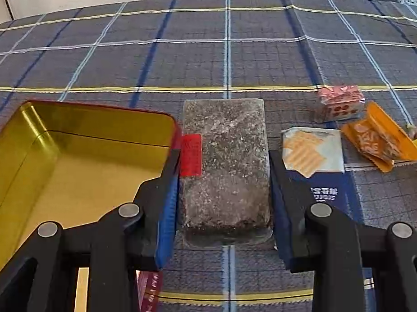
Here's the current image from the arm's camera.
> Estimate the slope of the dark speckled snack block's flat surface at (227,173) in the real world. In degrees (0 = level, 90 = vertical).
16°
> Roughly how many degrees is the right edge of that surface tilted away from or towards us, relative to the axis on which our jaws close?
2° towards us
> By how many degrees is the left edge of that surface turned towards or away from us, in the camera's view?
1° away from us
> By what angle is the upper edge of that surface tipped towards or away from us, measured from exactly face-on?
16° away from us
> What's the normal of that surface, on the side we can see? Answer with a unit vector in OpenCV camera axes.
(-0.08, -0.33, -0.94)
